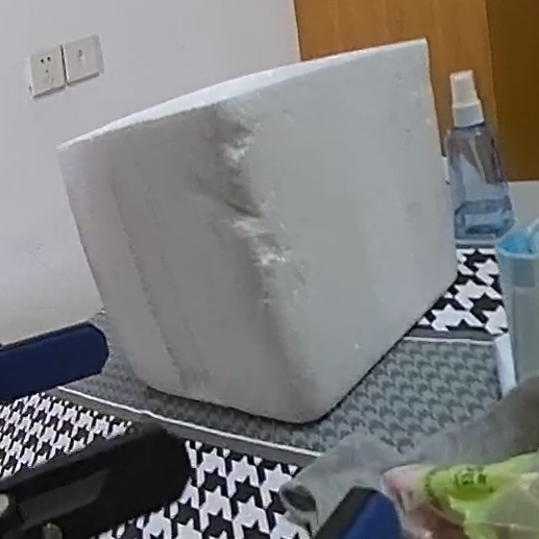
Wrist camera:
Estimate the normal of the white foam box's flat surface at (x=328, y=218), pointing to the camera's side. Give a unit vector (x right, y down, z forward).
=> (0.69, 0.03, -0.73)
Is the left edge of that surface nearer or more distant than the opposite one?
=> Nearer
